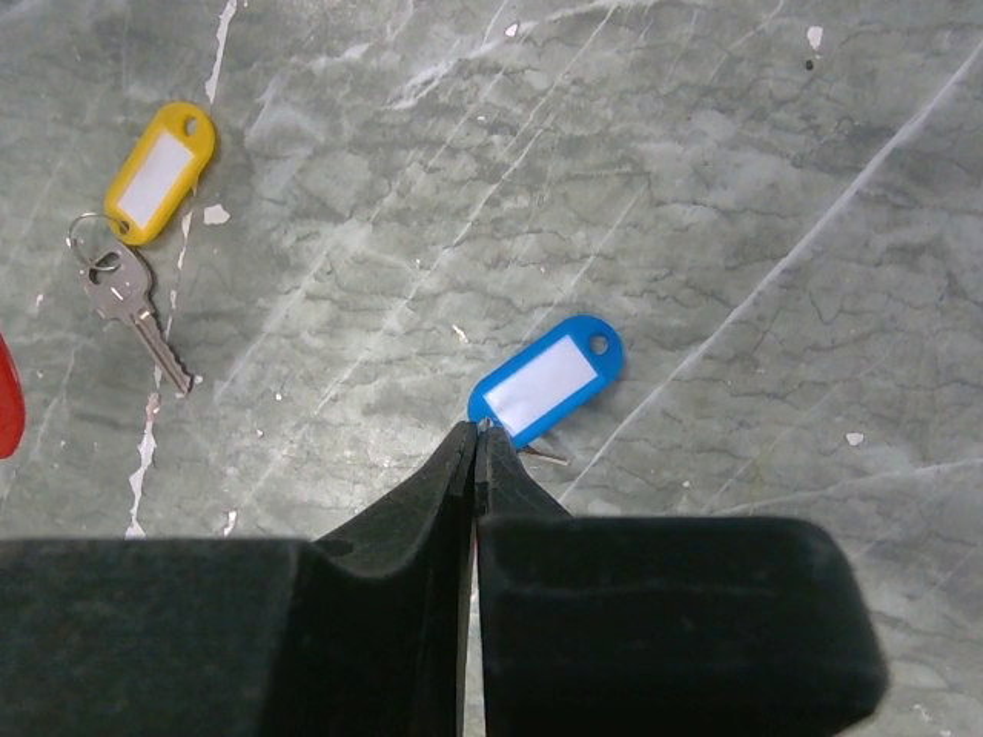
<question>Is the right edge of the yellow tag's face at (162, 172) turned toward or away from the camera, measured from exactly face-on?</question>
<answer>toward the camera</answer>
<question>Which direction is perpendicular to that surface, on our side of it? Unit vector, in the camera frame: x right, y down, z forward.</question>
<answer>(-0.21, 0.08, -0.98)</answer>
